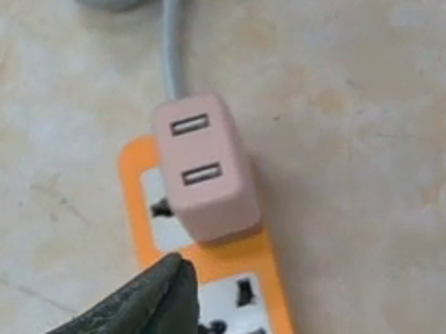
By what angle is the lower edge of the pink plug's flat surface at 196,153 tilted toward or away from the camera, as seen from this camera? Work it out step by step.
Normal (right, down, forward): (-0.19, -0.34, -0.92)
Result: 21 degrees toward the camera
